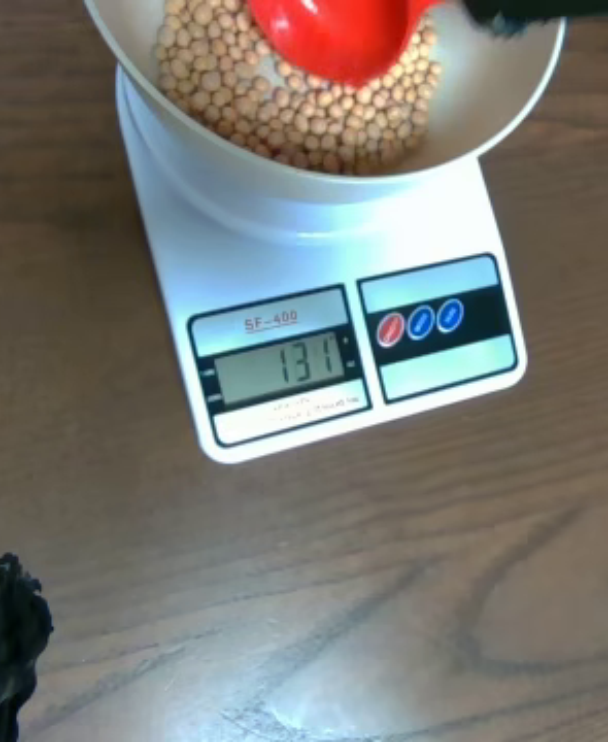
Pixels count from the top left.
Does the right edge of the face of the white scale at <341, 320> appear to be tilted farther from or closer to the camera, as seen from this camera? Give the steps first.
Normal (right, down, forward): x=0.19, y=-0.02, z=-0.98
Result: farther
